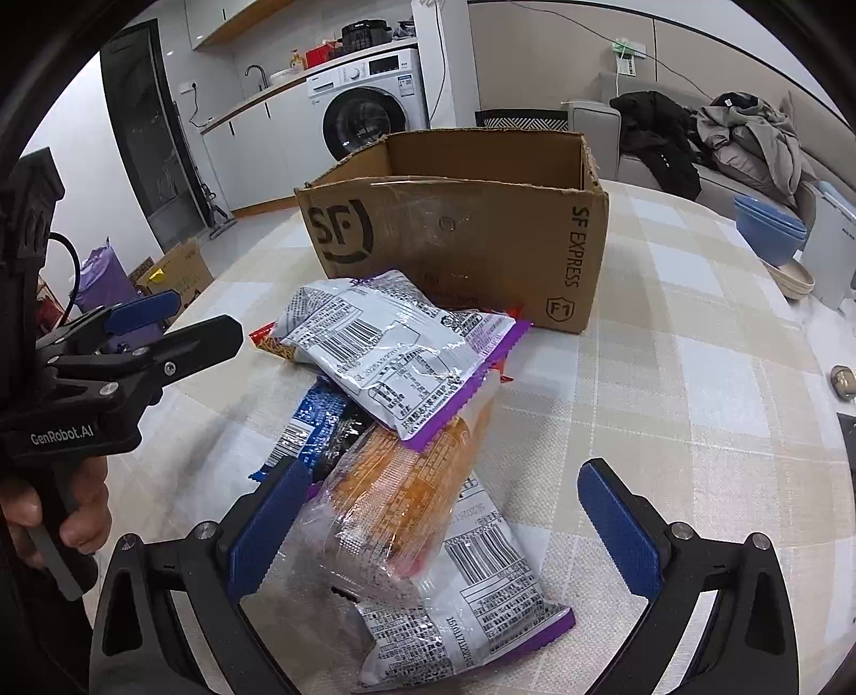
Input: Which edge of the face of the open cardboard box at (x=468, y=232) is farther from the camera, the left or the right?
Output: left
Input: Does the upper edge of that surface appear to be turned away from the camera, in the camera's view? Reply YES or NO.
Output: NO
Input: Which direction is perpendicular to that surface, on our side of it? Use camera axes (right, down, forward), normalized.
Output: x=-0.36, y=0.73, z=-0.59
